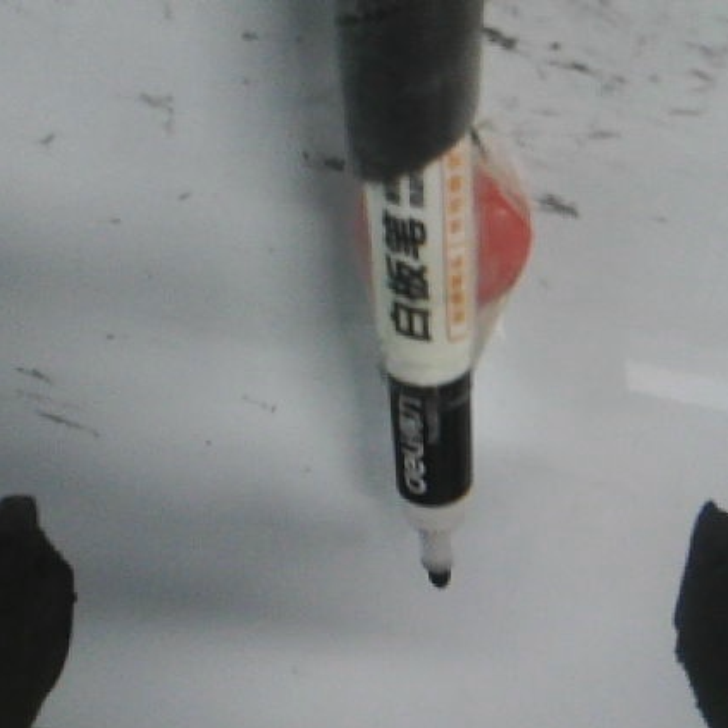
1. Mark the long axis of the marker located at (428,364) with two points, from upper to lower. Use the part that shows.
(419,140) and (438,587)
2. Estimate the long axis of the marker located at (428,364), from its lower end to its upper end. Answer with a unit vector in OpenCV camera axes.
[-0.08, -0.81, -0.59]
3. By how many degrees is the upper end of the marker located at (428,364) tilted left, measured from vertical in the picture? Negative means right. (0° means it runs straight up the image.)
2
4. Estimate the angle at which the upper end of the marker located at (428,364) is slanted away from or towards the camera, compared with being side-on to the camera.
39° towards the camera
